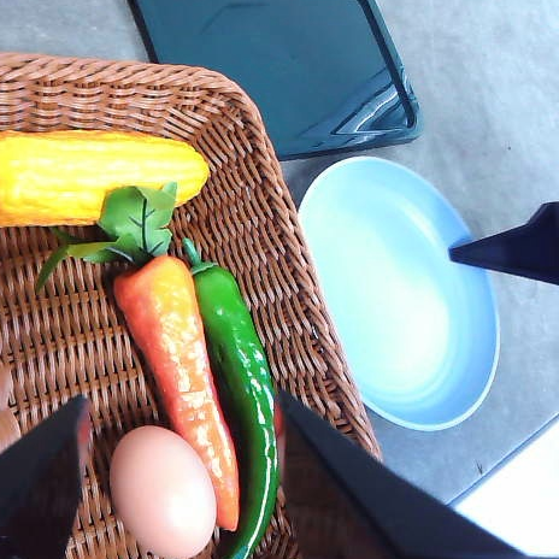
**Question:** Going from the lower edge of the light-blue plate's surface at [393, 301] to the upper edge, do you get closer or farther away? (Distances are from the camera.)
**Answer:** Farther away

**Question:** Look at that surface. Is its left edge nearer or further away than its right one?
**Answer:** Nearer

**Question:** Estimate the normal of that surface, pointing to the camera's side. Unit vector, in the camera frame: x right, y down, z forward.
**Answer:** x=0.62, y=-0.27, z=-0.74

